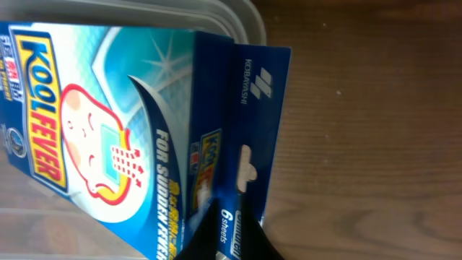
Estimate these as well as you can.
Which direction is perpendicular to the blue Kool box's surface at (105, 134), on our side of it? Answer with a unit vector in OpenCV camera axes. [-0.47, 0.24, -0.85]
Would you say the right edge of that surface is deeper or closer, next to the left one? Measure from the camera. Closer
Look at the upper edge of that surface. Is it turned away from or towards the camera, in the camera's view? Towards
